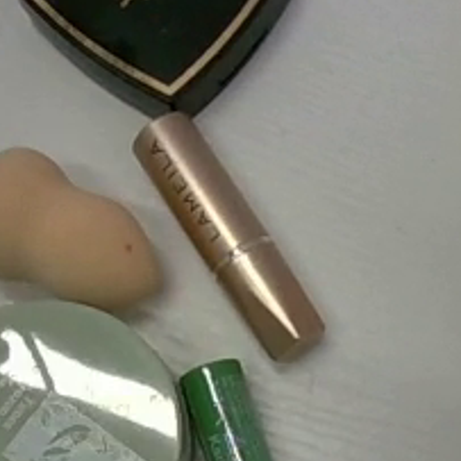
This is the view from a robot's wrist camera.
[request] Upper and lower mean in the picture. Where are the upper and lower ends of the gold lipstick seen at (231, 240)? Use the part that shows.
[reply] (151, 123) and (306, 350)
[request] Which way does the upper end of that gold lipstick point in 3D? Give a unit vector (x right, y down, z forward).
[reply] (-0.54, -0.77, 0.33)
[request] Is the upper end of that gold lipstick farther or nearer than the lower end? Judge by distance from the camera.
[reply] Farther
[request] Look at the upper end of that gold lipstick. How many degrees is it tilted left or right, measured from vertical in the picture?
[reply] Left by 34 degrees
